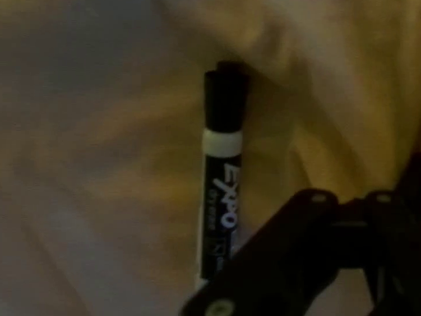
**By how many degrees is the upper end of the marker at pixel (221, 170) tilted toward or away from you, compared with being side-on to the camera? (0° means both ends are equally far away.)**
toward by 25°

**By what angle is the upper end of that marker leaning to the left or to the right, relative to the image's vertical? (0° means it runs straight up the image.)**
right by 4°

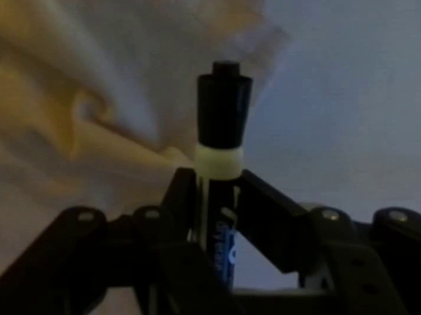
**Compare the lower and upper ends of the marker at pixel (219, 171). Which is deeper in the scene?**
lower

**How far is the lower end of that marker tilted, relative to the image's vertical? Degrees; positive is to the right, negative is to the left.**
-2

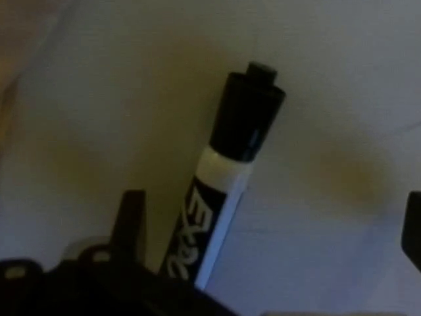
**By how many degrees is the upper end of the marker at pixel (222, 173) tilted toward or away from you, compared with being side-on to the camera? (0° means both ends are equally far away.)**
toward by 25°

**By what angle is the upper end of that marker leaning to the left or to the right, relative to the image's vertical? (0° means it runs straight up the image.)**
right by 20°

